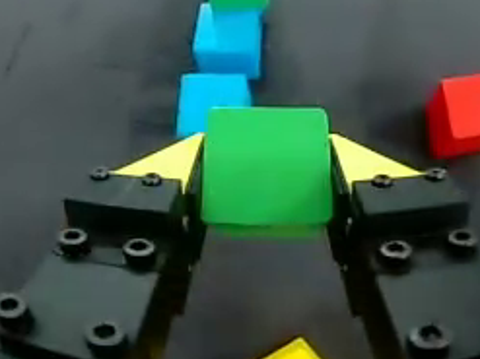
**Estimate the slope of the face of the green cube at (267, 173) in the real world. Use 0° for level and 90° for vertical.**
5°

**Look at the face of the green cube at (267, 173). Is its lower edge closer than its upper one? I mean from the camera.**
Yep

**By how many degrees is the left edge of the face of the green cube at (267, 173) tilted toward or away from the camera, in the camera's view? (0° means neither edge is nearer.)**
0°

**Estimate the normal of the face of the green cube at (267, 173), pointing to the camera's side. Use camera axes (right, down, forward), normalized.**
(-0.06, -0.31, -0.95)

